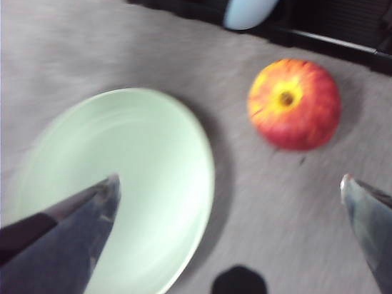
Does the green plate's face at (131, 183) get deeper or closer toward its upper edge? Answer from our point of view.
deeper

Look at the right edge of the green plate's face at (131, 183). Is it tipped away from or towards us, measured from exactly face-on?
towards

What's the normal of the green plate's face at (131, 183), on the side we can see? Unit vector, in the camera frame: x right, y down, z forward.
[-0.38, -0.29, -0.88]

